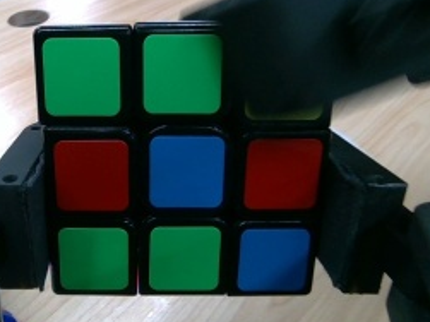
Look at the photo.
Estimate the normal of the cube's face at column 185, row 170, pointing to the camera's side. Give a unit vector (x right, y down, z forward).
(0.13, 0.30, -0.95)
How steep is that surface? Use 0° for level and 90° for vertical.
62 deg
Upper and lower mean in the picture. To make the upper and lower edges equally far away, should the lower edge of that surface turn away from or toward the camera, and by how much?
Turn it 19 deg toward the camera
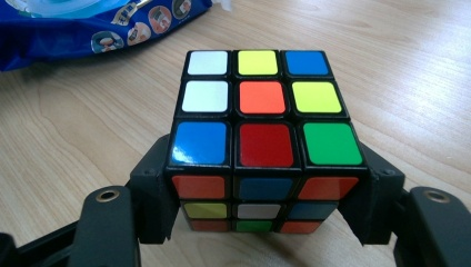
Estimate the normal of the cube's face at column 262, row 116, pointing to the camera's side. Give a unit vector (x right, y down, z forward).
(0.01, -0.59, -0.81)
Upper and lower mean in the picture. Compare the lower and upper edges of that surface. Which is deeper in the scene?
The upper edge
